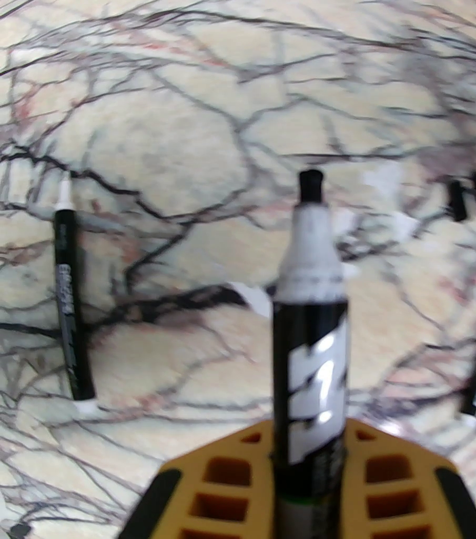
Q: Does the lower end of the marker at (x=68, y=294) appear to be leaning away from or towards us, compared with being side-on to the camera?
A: towards
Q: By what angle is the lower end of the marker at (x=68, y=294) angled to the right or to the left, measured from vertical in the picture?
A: 5° right
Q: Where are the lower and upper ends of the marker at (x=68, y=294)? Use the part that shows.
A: (x=88, y=413) and (x=67, y=172)
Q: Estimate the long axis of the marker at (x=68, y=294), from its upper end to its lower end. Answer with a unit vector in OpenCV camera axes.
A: [0.15, 0.98, -0.14]
